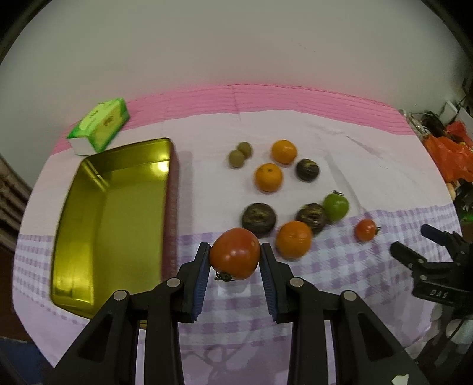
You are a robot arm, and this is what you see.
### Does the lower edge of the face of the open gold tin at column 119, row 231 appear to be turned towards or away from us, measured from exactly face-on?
Towards

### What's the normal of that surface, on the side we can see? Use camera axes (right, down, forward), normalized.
x=0.02, y=-0.53, z=-0.85

